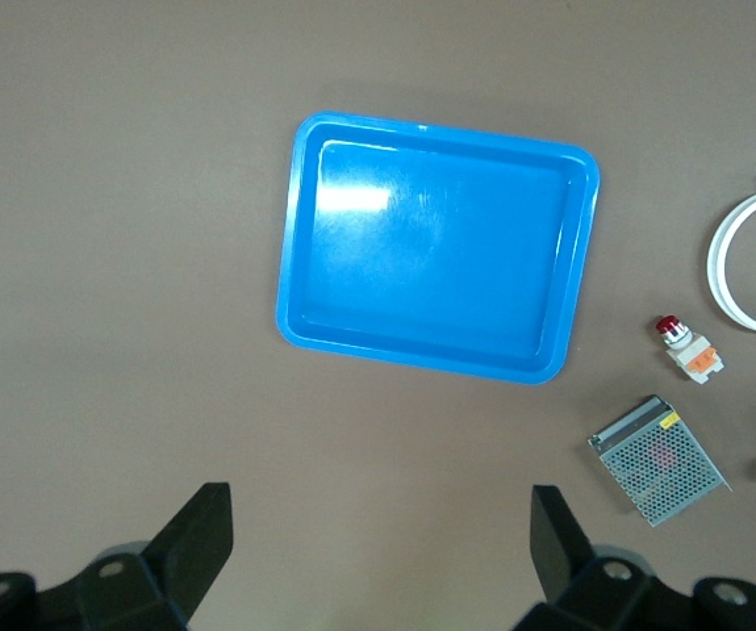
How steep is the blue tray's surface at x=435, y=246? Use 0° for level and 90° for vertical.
0°.

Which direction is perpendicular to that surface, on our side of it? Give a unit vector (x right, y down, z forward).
(-0.13, 0.15, -0.98)

